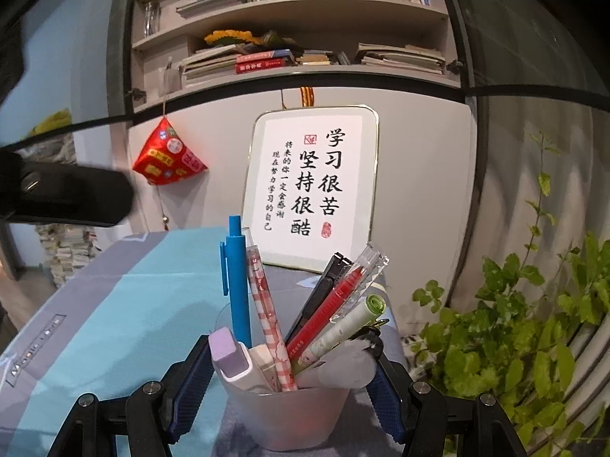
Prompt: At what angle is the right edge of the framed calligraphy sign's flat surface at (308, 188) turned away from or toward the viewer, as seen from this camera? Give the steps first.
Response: Normal (right, down, forward): x=-0.34, y=-0.07, z=-0.94
Result: toward by 20°

